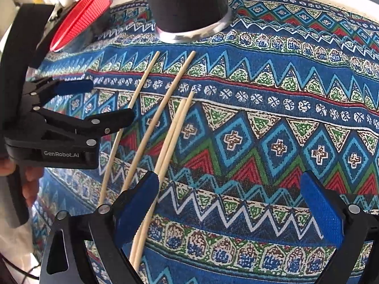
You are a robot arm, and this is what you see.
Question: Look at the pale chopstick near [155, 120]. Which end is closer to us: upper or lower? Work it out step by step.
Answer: Ends: upper [194, 51]; lower [123, 192]
Axis, lower to upper (right, down, forward): [0.38, -0.90, 0.21]
Result: The lower end

